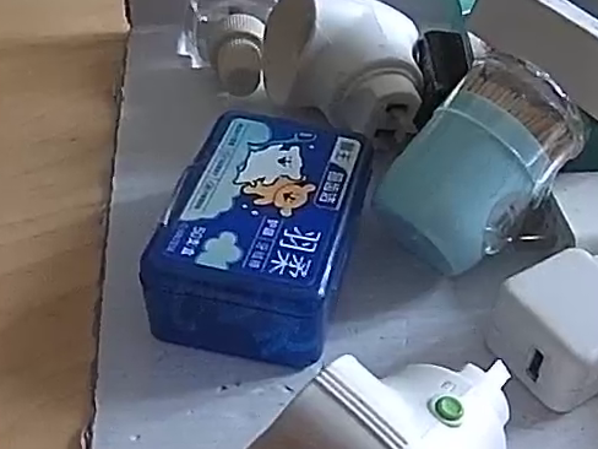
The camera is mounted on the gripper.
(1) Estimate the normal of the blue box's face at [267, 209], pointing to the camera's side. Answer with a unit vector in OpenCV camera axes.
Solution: [0.03, -0.74, -0.67]
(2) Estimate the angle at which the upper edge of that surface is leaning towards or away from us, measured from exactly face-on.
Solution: Away from us by 49 deg
